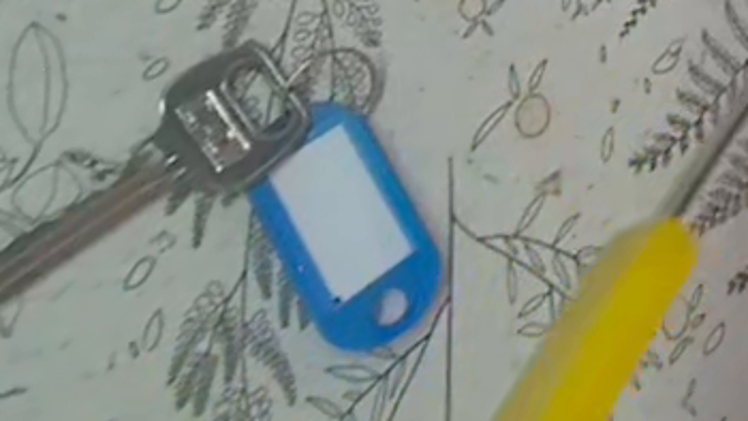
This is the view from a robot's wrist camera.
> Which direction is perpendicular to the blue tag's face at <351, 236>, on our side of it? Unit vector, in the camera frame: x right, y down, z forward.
[0.28, -0.21, -0.94]
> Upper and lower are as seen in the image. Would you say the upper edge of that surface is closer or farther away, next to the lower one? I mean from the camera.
farther away
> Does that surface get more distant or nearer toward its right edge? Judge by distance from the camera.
more distant
